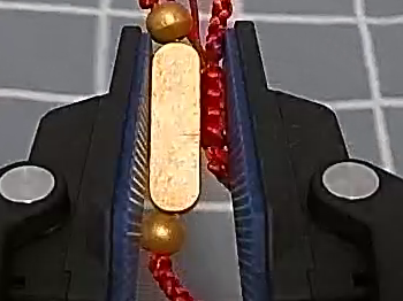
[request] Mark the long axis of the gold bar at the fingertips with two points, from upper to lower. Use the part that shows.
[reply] (174, 41) and (171, 213)
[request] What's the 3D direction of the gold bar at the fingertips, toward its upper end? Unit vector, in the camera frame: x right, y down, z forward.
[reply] [0.00, -0.97, 0.26]
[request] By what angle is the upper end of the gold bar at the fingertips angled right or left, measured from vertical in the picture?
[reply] Right by 1 deg.
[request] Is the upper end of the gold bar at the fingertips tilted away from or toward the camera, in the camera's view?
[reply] Away.
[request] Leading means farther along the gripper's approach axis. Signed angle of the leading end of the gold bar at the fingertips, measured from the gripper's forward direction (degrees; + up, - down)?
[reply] 38
